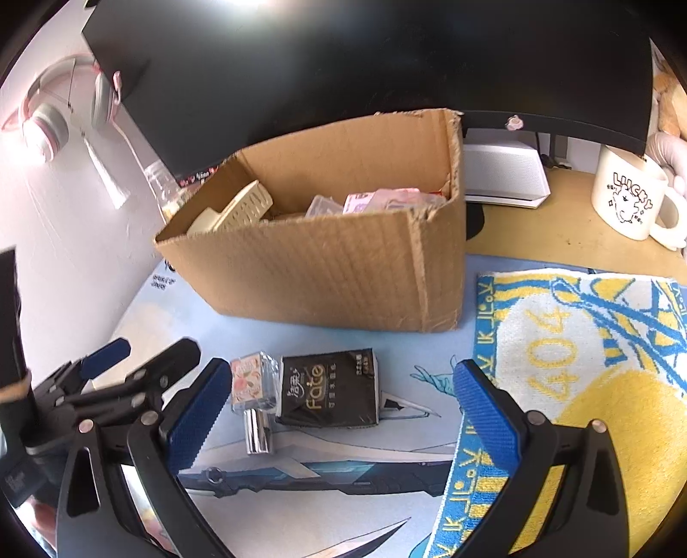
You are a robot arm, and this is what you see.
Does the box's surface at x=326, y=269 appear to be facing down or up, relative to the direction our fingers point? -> down
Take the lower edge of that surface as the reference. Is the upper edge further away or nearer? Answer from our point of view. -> nearer
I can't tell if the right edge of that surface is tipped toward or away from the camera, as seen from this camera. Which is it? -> toward
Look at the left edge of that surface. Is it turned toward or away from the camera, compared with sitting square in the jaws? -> away
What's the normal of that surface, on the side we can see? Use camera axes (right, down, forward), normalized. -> x=-0.25, y=0.79, z=-0.56
